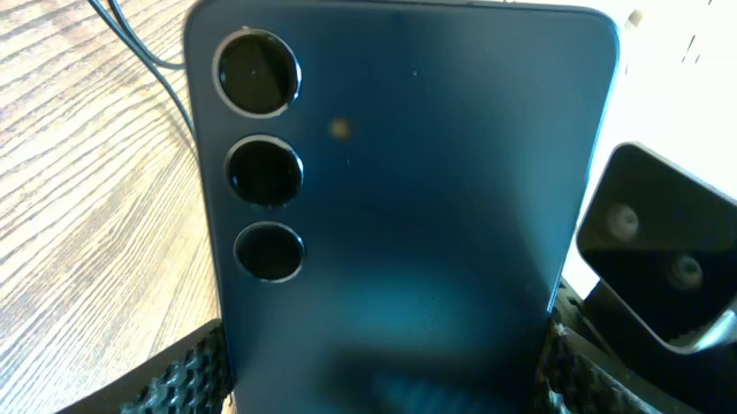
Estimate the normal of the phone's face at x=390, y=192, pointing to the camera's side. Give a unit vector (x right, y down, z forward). x=0.00, y=0.35, z=-0.94
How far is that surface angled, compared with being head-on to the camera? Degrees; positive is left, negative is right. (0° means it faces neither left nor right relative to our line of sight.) -4
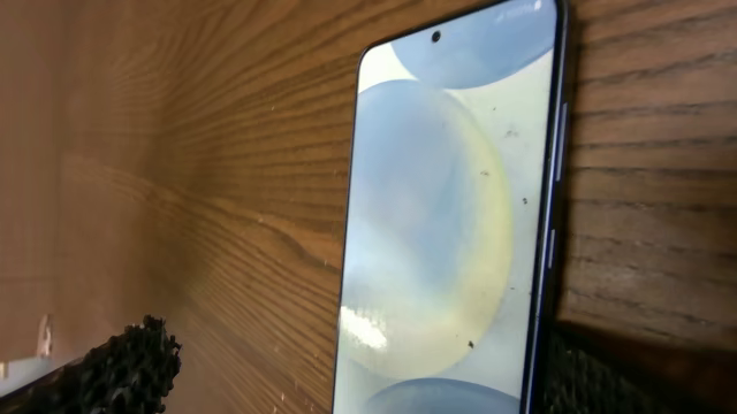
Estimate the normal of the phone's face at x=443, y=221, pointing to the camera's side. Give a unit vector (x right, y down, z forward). x=-0.68, y=-0.02, z=-0.74
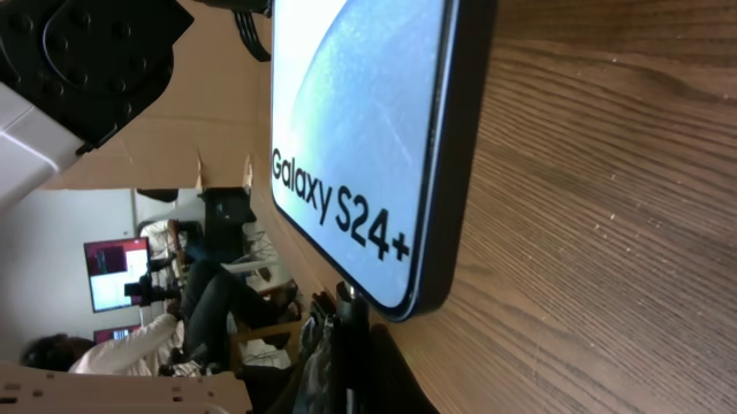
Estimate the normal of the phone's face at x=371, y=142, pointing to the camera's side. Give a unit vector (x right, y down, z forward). x=-0.85, y=0.07, z=-0.52
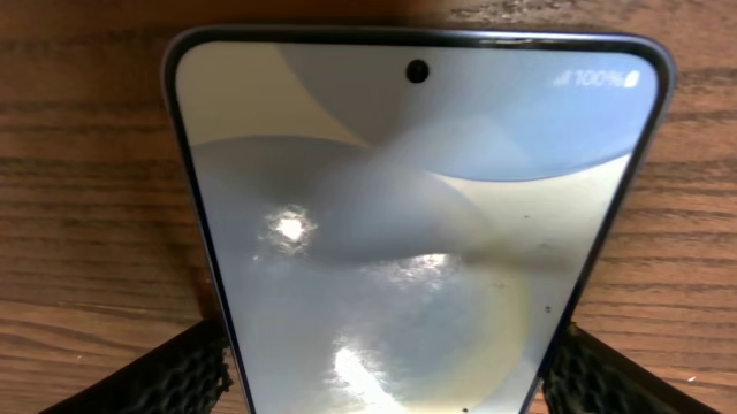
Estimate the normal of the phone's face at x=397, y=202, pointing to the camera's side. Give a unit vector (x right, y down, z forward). x=-0.02, y=0.50, z=-0.87
